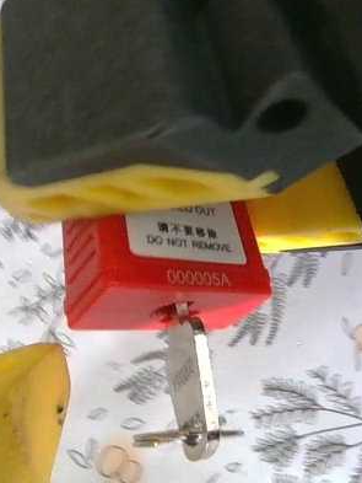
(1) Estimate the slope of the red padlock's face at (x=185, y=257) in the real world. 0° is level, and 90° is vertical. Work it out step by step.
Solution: Normal (right, down, forward): x=0.49, y=-0.44, z=-0.75
Up: x=0.10, y=-0.40, z=-0.91
Result: 25 degrees
